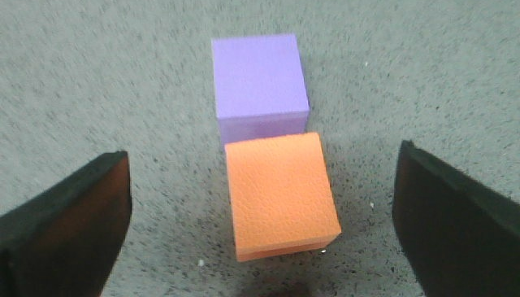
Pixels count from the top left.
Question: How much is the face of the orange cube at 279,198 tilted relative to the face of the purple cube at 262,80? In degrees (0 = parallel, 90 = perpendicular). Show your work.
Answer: Normal (right, down, forward): x=0.02, y=-0.34, z=-0.94
Other normal: x=0.02, y=-0.34, z=-0.94
Result: 0°

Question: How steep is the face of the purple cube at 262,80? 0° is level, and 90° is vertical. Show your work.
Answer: Normal (right, down, forward): x=0.02, y=-0.34, z=-0.94
Up: x=0.02, y=-0.35, z=-0.94
Result: 1°

